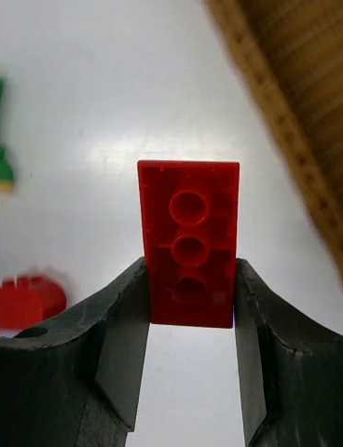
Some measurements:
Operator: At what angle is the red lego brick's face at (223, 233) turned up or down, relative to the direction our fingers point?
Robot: up by 31 degrees
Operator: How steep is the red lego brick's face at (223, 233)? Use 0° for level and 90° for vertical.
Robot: 20 degrees
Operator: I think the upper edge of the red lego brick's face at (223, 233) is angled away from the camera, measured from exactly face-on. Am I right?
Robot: no
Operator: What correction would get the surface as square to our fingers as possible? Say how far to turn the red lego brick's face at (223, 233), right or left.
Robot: turn it right by 5 degrees
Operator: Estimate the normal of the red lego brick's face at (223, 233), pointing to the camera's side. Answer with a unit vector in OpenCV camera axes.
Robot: [-0.17, 0.33, -0.93]
